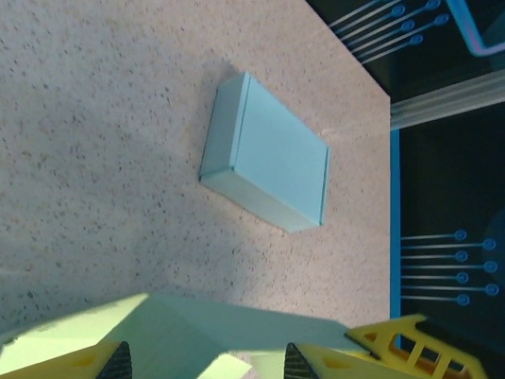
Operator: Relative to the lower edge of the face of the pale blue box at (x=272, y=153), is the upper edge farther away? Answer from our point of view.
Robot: Yes.
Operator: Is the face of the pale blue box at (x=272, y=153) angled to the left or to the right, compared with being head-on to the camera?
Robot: Right.
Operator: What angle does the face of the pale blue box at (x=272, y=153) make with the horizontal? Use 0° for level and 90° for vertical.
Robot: 1 degree.
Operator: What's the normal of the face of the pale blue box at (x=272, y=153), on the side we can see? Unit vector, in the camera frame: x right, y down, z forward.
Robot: [0.76, -0.16, -0.63]
